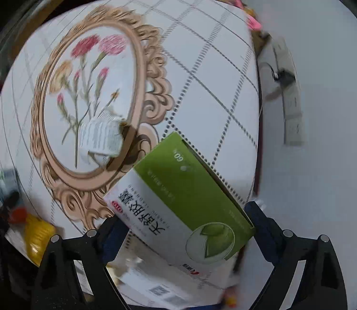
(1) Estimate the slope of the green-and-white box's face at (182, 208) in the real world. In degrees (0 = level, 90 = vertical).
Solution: 4°
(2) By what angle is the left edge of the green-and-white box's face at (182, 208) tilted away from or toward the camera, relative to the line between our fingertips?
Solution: 4° toward
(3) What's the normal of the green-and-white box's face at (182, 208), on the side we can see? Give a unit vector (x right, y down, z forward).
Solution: [0.00, 0.04, -1.00]
